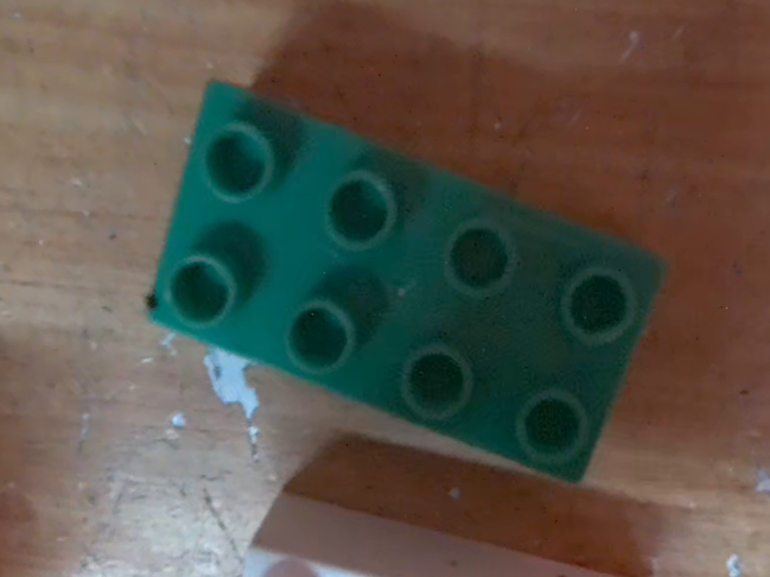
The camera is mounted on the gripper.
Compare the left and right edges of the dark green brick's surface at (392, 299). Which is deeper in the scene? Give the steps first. Normal (right, down, forward): [-0.15, 0.14, -0.98]
Result: left
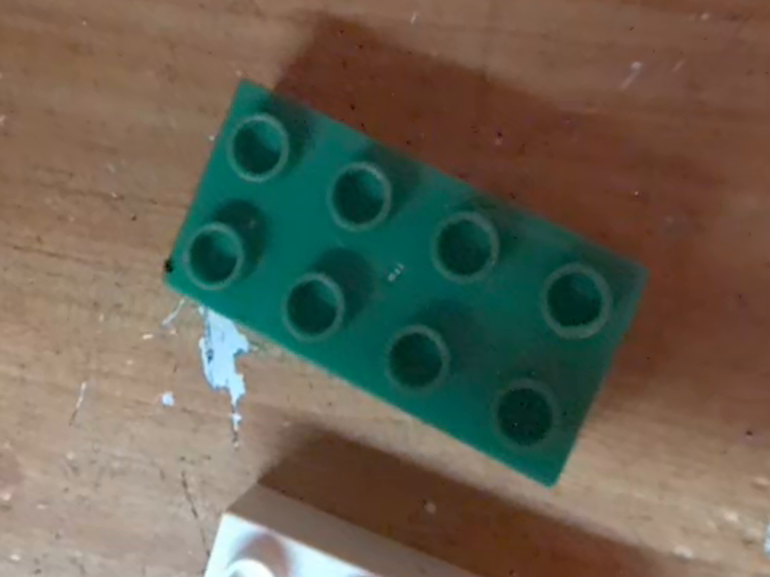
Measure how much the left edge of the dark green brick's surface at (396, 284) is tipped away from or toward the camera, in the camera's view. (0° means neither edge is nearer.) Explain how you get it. Normal (right, down, forward): [-0.11, 0.01, -0.99]
Result: 6° away
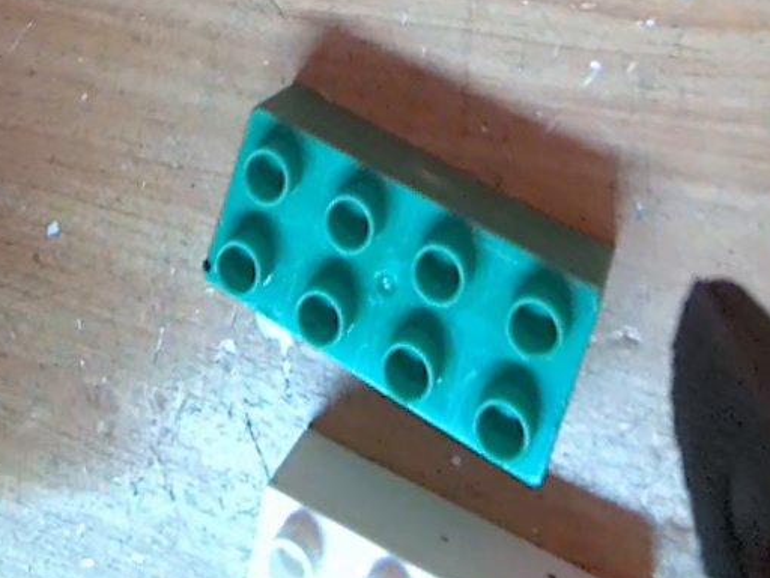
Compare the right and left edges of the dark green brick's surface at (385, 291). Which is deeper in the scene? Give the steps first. Normal (right, down, forward): [-0.32, 0.31, -0.90]
Result: left
